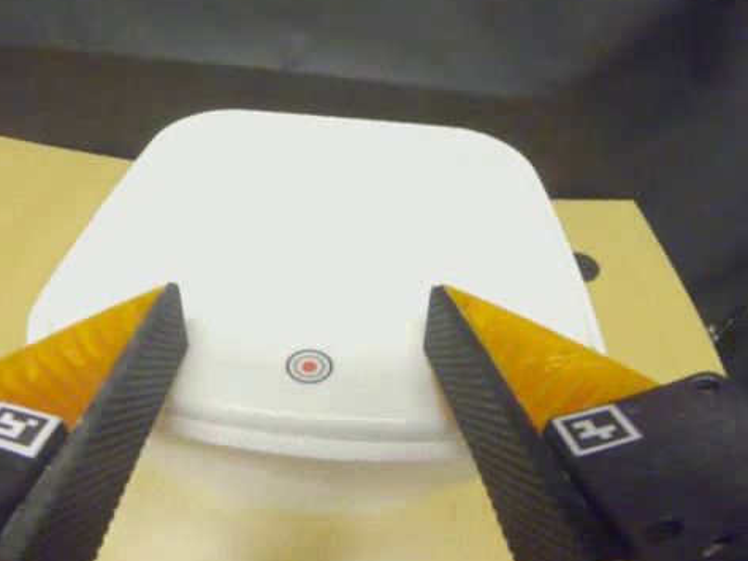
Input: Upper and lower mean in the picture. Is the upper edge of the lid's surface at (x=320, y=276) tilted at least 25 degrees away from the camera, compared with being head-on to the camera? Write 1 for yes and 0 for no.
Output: 1
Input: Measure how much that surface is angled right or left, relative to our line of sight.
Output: right by 4 degrees
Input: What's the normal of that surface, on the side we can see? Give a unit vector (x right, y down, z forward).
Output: [0.12, -0.59, -0.80]
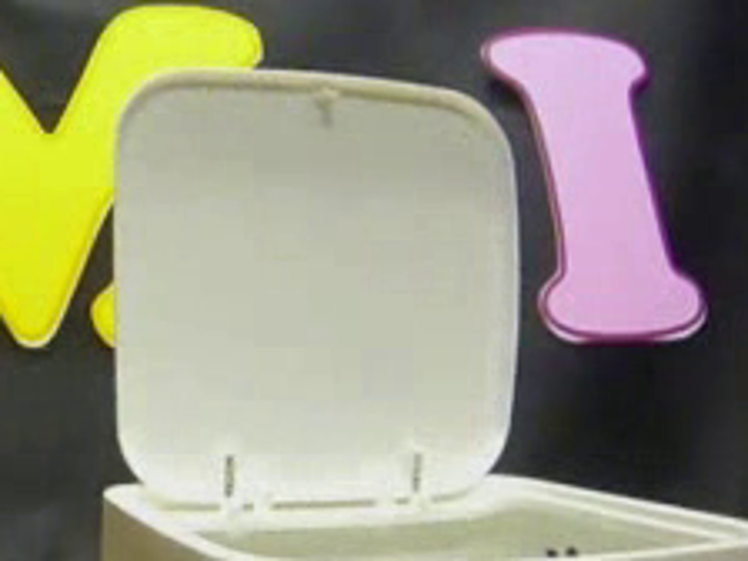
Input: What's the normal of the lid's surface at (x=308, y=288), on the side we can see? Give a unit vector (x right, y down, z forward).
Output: [0.42, -0.07, -0.90]
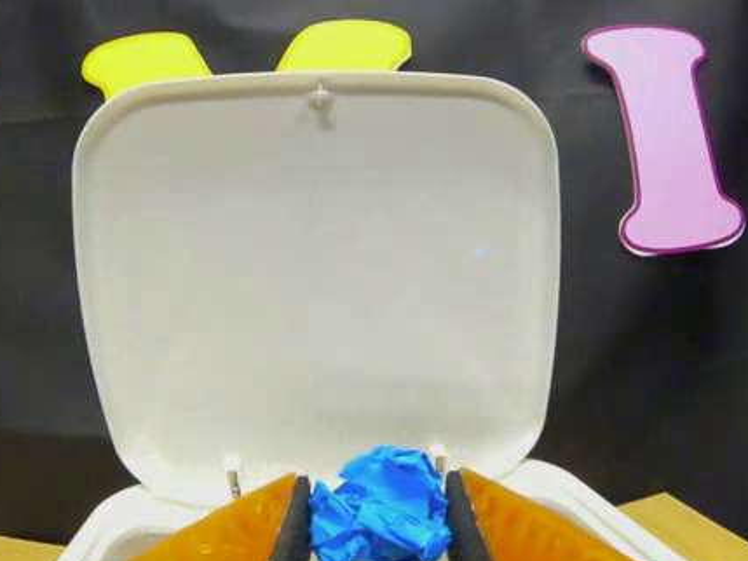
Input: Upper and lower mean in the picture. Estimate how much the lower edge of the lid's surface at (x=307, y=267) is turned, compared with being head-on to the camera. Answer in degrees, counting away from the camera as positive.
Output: 5
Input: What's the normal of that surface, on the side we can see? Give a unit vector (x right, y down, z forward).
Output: [0.14, 0.12, -0.98]
